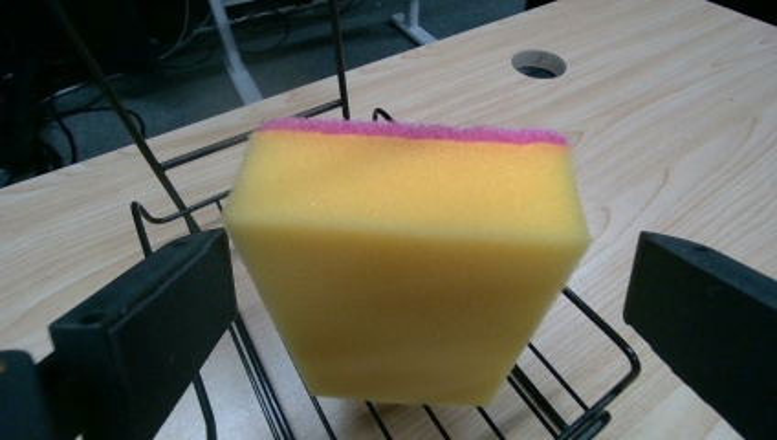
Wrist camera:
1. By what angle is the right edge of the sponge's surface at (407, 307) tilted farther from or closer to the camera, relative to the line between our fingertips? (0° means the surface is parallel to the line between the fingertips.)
Closer to the camera by 4 degrees.
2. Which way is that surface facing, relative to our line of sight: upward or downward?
Downward.
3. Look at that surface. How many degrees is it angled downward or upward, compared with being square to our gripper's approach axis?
Downward by 31 degrees.
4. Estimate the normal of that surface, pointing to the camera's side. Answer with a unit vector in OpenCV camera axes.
x=-0.07, y=0.75, z=-0.66
